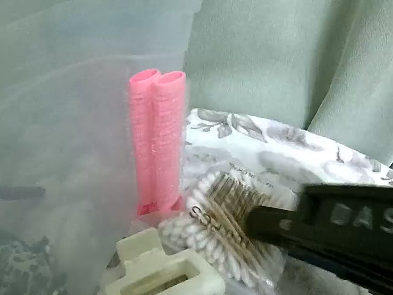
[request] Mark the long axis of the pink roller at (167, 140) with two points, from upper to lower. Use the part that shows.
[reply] (170, 71) and (167, 210)
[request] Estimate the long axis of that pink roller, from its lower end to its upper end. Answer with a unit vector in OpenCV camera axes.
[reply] [0.08, -0.81, -0.59]
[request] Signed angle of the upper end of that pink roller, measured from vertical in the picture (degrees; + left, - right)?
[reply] -1
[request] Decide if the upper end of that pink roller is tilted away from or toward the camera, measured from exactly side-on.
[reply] toward
